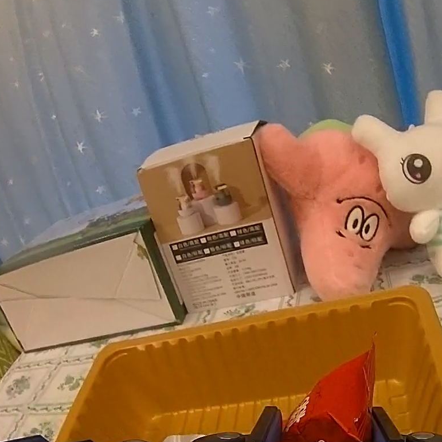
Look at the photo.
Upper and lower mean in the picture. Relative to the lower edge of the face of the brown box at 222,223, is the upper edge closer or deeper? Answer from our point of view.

closer

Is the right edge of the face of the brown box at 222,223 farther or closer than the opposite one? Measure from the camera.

closer

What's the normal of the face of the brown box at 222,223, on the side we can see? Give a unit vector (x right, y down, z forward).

(-0.22, 0.33, -0.92)

